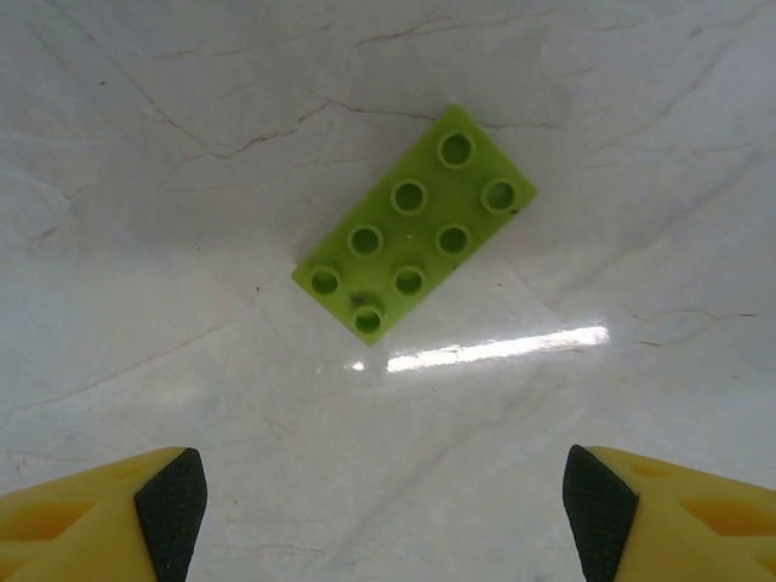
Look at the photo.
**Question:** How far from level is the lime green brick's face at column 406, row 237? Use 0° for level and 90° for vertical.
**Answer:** 3°

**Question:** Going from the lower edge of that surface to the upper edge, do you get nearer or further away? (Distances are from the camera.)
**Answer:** nearer

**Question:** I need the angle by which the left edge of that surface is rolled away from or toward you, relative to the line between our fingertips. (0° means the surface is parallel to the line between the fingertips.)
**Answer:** away by 4°

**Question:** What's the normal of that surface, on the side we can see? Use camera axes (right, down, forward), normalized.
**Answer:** x=-0.06, y=0.30, z=-0.95

